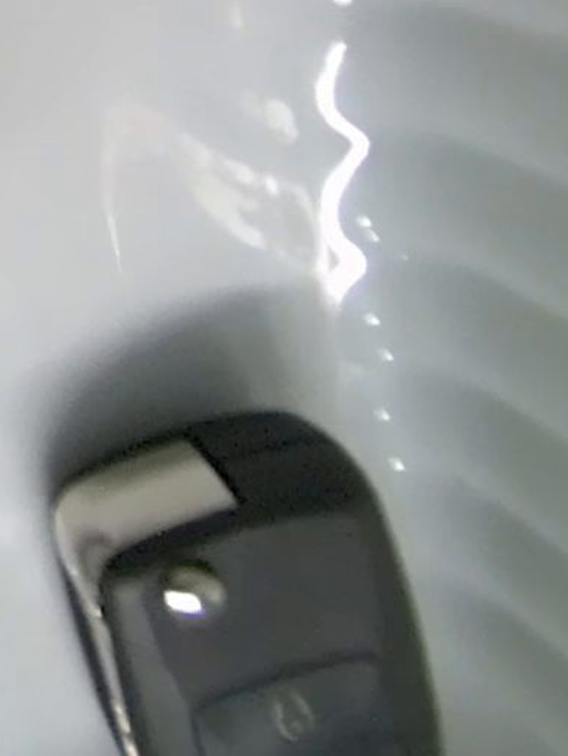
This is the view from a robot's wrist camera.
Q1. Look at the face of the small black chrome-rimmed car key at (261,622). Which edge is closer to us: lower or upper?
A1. the upper edge

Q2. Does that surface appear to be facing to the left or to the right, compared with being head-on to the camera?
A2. to the right

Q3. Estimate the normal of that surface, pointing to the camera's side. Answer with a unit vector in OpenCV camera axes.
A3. [0.52, 0.61, -0.60]

